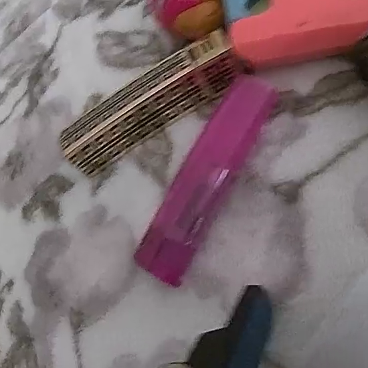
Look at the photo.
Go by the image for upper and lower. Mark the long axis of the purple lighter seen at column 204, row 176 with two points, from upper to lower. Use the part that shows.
column 262, row 81 and column 152, row 275

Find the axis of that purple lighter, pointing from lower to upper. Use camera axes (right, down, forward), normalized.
x=0.50, y=-0.86, z=0.14

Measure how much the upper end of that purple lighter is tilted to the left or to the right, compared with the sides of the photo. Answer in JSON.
{"direction": "right", "degrees": 30}

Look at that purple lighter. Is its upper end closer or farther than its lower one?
Farther.

